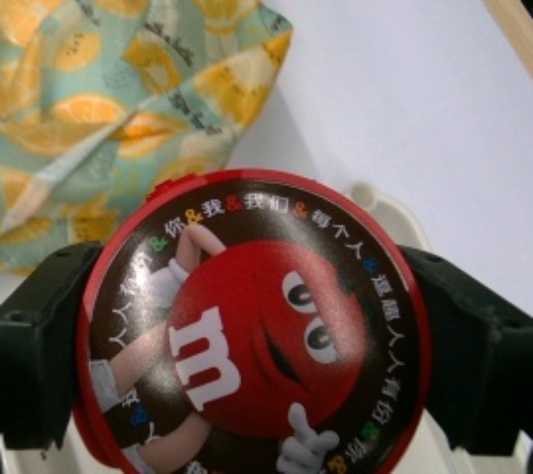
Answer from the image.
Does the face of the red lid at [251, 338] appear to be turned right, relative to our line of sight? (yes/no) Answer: yes
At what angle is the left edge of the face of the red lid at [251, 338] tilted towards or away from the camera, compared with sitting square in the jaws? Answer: towards by 1°
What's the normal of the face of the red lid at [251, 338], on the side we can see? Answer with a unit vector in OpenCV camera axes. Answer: x=0.17, y=-0.11, z=-0.98
